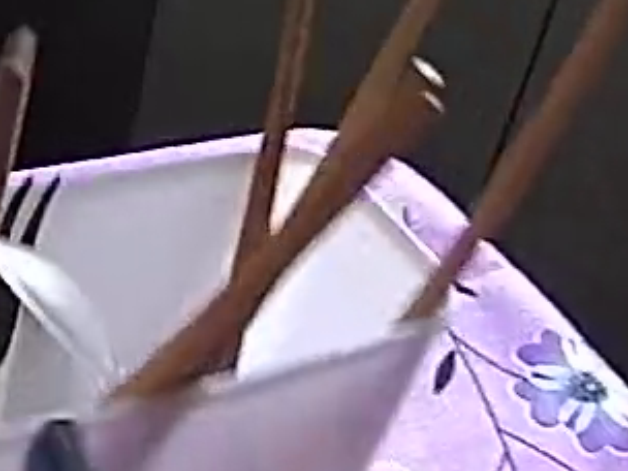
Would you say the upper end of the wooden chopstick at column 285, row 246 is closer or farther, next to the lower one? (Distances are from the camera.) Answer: closer
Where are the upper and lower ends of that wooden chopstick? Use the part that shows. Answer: column 431, row 68 and column 132, row 418
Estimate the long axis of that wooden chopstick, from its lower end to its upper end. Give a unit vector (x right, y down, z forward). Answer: x=0.62, y=-0.70, z=-0.36
